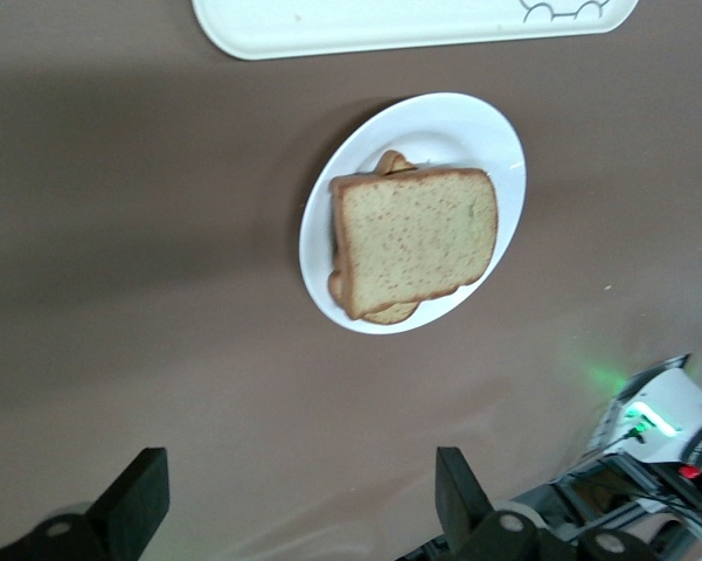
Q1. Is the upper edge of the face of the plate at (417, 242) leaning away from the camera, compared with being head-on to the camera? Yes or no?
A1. No.

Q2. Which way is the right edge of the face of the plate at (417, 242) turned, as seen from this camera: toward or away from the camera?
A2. Away.

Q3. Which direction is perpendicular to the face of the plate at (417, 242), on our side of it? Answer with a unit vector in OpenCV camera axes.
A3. x=0.36, y=0.33, z=-0.87

